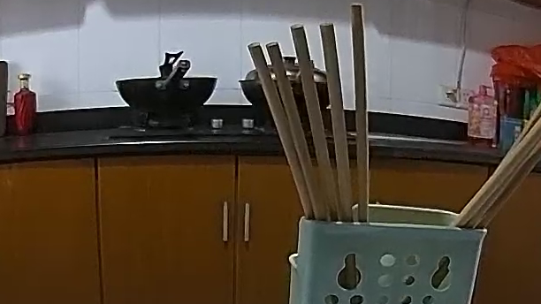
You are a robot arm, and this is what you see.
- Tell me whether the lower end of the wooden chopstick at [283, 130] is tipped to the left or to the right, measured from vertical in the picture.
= Right.
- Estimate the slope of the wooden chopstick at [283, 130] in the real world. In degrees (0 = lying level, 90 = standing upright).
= 60°.
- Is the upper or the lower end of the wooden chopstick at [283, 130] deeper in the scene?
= Lower.
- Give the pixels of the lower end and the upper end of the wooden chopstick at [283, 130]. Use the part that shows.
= [312, 218] and [253, 43]
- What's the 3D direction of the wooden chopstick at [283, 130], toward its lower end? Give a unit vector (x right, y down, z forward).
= x=0.29, y=0.85, z=0.44
